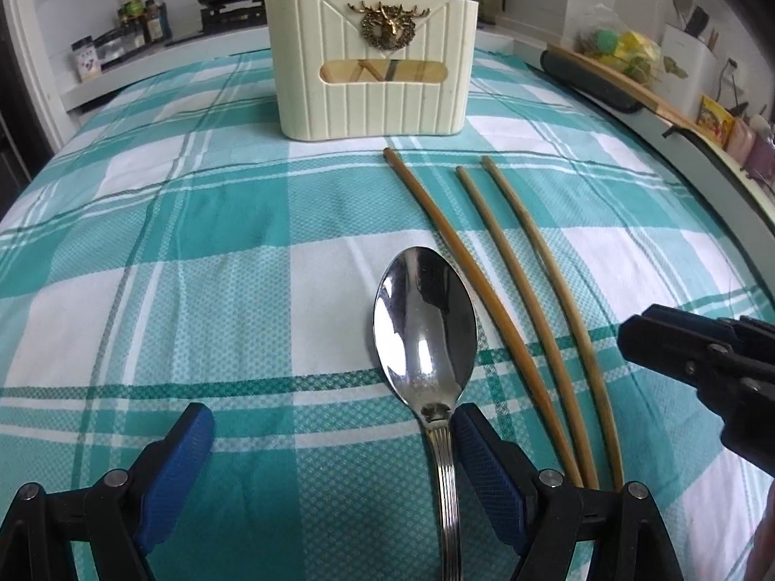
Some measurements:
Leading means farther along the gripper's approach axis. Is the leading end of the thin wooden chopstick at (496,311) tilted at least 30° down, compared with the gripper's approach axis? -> No
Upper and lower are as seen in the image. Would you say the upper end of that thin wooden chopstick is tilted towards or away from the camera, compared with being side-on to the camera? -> Away from the camera
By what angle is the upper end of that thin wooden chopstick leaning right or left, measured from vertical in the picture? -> 30° left
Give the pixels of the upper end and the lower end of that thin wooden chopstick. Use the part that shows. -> (385,148) and (578,488)
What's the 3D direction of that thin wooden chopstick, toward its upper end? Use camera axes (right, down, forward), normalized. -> [-0.33, -0.75, 0.58]
